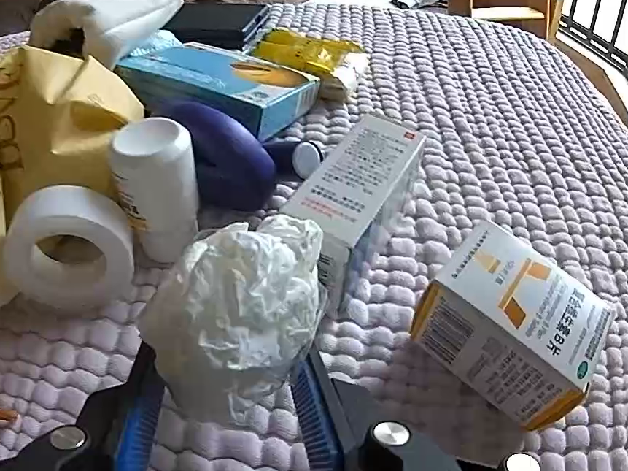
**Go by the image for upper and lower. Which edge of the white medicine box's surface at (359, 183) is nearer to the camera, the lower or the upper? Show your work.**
Normal (right, down, forward): [0.05, -0.66, -0.75]
Result: lower

